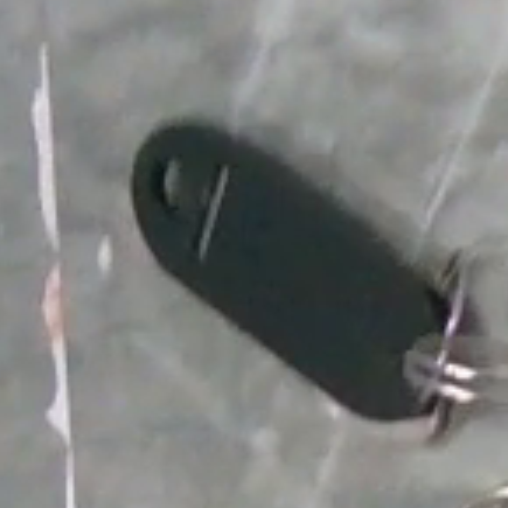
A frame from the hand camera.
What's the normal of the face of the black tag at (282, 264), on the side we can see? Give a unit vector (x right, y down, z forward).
(-0.72, 0.07, -0.69)
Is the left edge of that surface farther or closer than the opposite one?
Farther
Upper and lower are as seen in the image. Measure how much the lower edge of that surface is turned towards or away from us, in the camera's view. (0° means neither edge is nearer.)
6 deg away
